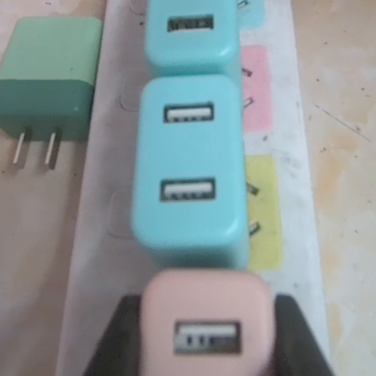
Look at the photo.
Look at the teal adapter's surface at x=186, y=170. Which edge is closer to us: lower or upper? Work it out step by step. Normal (right, down, forward): (-0.06, -0.40, -0.91)
Result: Lower
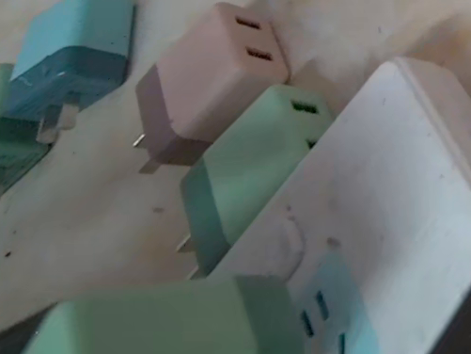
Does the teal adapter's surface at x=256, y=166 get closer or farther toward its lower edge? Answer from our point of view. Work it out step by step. Normal (right, down, forward): (-0.74, -0.23, -0.63)
Result: Closer
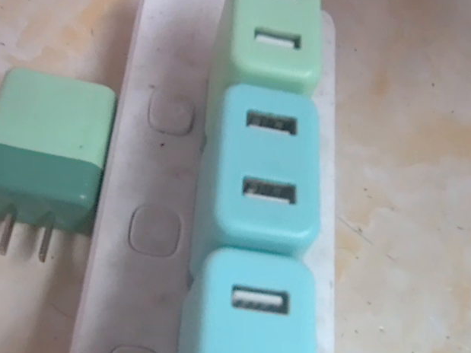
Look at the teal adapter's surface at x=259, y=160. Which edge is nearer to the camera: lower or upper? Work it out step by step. Normal (right, down, forward): (0.21, -0.50, -0.84)
Result: Lower
